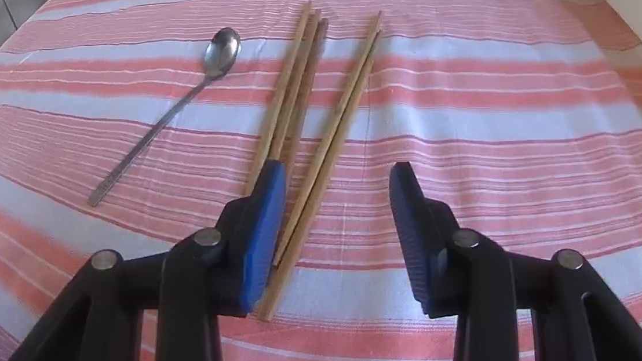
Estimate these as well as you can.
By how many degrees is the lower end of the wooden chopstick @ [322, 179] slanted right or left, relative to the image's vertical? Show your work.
Ends: lower [263, 320]; upper [380, 33]
Result: 22 degrees left
